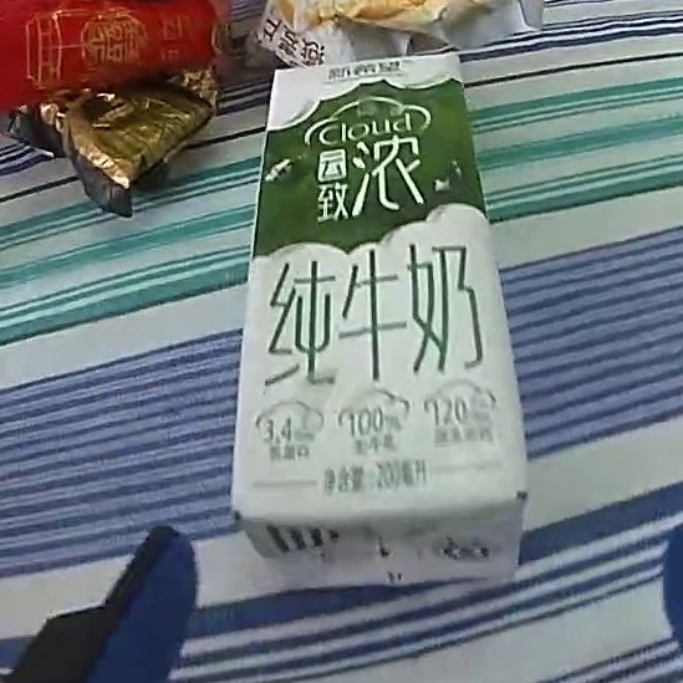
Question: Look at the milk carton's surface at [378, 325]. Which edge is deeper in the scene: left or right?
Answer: The left edge.

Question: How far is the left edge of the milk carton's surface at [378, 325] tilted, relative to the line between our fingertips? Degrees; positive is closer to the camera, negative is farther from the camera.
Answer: -5

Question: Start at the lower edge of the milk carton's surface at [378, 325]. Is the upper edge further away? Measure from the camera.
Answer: Yes.

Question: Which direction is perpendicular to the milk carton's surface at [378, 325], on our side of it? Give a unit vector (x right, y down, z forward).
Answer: (-0.16, -0.54, -0.82)

